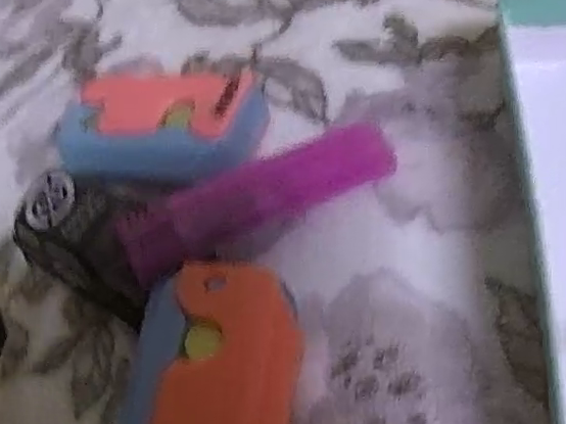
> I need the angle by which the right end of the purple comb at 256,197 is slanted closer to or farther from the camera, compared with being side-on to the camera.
farther by 16°
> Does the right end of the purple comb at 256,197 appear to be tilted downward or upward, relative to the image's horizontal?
up
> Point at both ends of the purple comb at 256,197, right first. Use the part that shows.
390,144 and 125,257
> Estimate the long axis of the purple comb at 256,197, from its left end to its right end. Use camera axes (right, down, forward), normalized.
[0.88, -0.38, 0.30]
